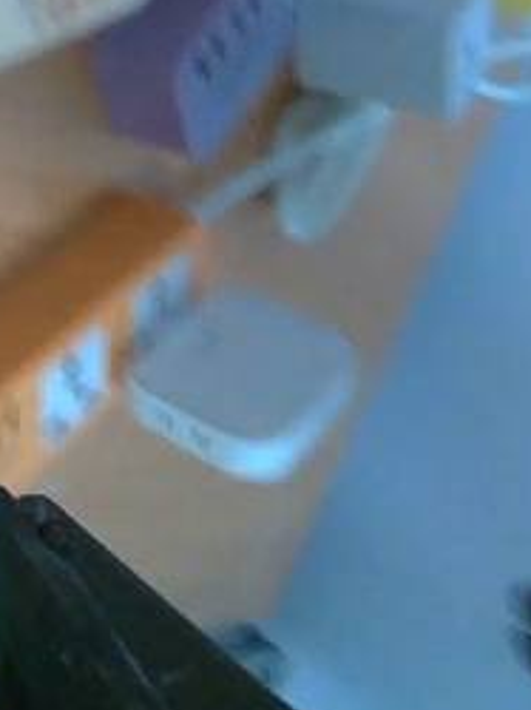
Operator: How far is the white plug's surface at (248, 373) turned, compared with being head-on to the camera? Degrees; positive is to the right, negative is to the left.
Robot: 11
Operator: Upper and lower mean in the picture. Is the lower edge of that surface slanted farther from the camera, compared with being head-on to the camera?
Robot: no
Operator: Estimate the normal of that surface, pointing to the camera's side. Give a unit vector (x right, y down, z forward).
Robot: (0.15, -0.72, -0.68)
